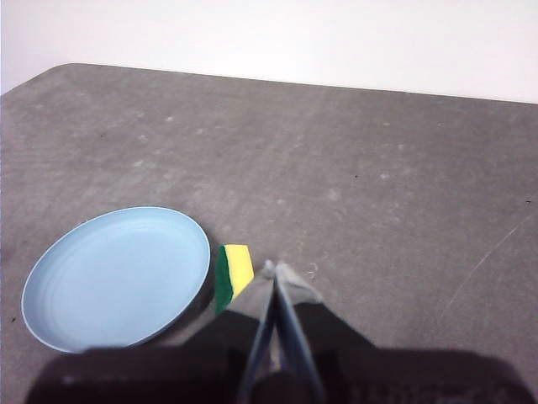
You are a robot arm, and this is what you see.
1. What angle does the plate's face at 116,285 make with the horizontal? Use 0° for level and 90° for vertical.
1°.
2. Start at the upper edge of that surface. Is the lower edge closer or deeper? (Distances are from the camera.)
Closer.
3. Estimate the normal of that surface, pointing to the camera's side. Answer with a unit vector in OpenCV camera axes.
x=-0.07, y=-0.74, z=-0.67
